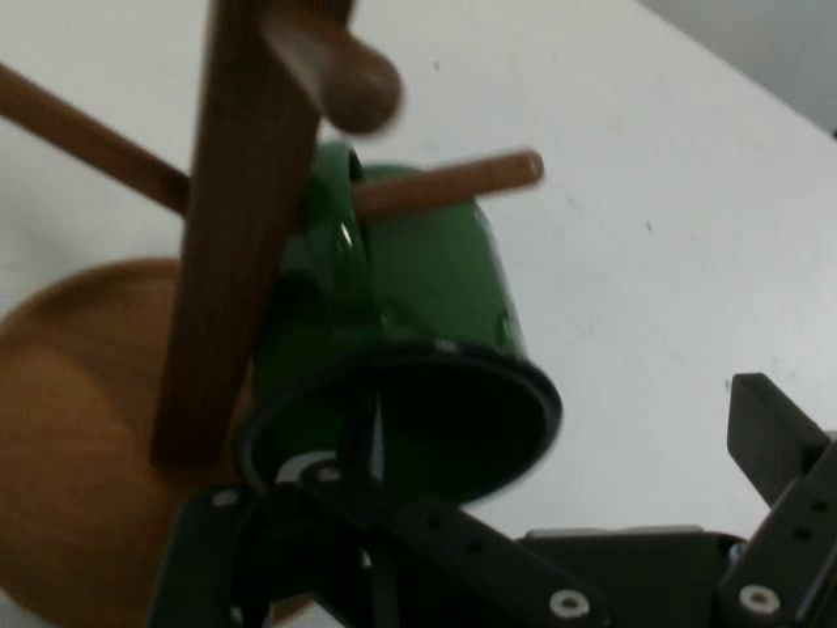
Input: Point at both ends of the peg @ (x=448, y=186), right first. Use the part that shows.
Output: (x=543, y=164) and (x=354, y=206)
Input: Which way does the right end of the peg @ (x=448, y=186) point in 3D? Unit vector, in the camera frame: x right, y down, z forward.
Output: x=0.98, y=-0.20, z=-0.08
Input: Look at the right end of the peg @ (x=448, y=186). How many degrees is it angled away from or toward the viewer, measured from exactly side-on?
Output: 1° toward.
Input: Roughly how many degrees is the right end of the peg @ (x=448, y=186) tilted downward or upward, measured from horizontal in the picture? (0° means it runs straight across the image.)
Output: 13° up.
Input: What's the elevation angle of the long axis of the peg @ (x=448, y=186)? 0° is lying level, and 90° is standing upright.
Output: 29°.
